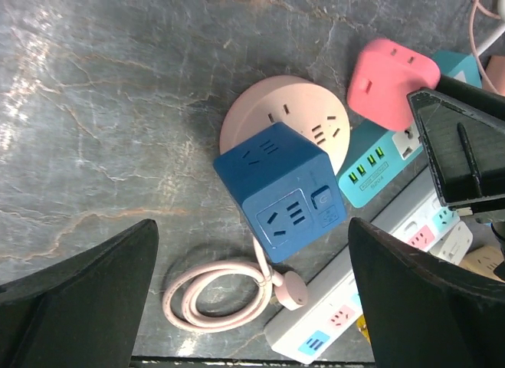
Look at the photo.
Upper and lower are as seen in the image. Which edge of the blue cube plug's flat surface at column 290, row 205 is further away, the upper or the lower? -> lower
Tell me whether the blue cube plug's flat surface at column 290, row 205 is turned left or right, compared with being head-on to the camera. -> right
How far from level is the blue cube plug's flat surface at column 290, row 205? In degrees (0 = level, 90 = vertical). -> 2 degrees
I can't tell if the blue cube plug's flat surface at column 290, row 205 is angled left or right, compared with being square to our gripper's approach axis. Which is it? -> right
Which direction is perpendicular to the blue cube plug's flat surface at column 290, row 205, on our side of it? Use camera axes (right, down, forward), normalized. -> (0.34, 0.42, -0.84)
